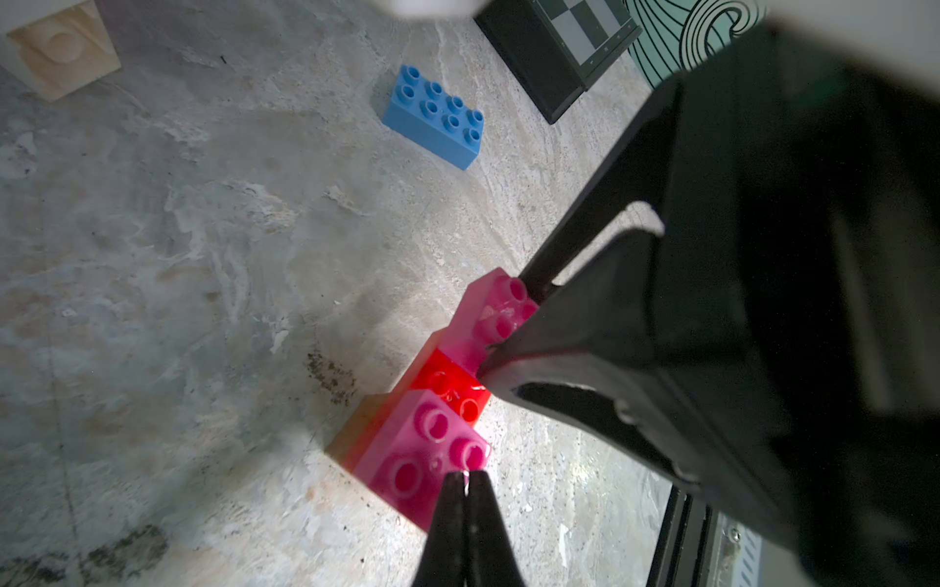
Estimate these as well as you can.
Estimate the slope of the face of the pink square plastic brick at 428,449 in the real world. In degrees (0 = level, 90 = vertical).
10 deg
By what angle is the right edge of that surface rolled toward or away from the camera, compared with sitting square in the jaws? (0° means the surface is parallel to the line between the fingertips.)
20 deg away from the camera
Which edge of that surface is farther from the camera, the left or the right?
The right edge
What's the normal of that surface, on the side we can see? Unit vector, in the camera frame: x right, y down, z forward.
x=0.36, y=-0.21, z=-0.91
